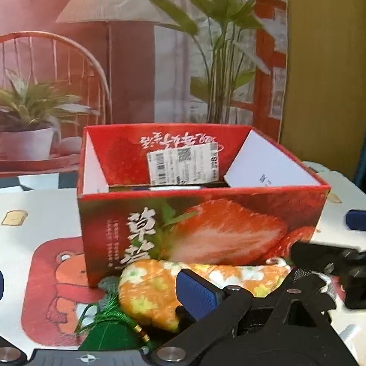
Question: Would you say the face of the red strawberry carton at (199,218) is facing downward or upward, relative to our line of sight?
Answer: Down.

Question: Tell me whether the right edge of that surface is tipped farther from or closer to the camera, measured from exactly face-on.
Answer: Farther.

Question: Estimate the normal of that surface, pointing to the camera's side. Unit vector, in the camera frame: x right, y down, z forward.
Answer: x=0.26, y=0.46, z=-0.85

